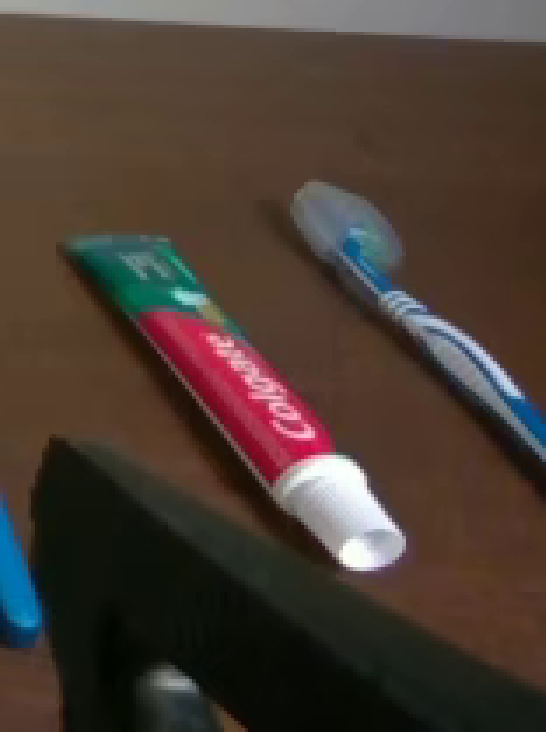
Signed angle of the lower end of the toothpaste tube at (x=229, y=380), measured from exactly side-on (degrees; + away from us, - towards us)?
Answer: -44
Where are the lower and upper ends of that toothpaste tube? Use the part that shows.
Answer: (x=386, y=564) and (x=98, y=224)
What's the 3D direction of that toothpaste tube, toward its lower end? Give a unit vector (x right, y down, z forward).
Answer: x=0.44, y=0.59, z=-0.68
